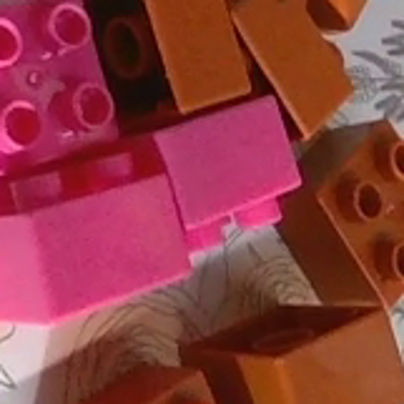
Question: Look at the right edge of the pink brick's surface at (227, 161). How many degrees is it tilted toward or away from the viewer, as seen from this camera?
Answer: 39 degrees away

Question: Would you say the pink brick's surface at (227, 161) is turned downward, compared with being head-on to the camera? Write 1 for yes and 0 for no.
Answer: 0

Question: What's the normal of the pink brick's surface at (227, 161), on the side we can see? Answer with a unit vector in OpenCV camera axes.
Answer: (0.60, -0.09, -0.79)

